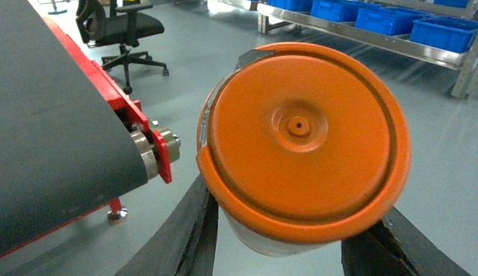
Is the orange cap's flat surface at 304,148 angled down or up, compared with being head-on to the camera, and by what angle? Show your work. Normal (right, down, forward): x=-0.06, y=-0.09, z=-0.99
Result: 3 deg up
